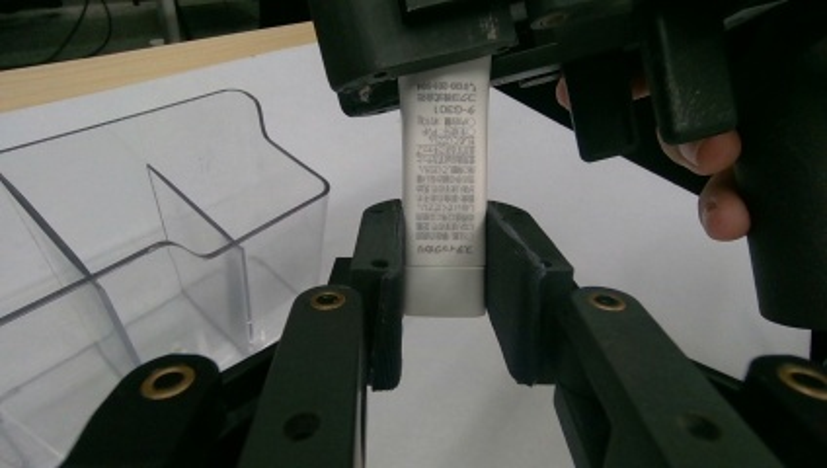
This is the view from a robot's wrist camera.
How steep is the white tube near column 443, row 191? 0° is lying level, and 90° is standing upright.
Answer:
53°.
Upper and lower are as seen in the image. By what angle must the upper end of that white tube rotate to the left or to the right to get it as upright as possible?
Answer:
Turn it to the right by 25°.
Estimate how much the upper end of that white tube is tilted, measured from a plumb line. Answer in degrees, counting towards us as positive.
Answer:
-30
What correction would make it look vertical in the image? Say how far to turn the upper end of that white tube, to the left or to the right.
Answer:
Turn it to the right by 3°.
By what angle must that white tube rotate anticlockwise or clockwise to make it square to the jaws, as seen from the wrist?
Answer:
Turn it clockwise by 3°.
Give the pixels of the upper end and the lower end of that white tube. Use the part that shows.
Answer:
column 437, row 58 and column 448, row 317
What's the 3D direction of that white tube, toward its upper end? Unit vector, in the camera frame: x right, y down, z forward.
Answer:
x=-0.06, y=-0.98, z=-0.20
